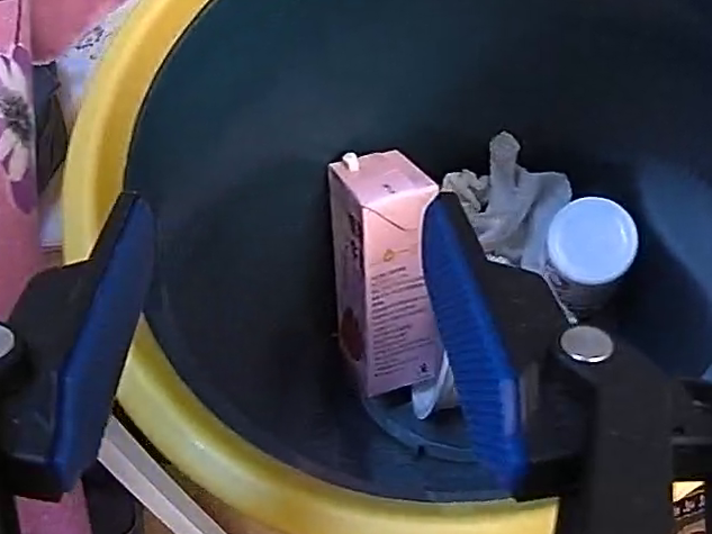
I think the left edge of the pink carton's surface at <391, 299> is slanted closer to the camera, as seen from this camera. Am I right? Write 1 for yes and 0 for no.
1
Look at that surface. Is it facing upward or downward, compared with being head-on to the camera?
downward
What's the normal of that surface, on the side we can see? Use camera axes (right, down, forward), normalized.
(0.23, 0.52, -0.82)
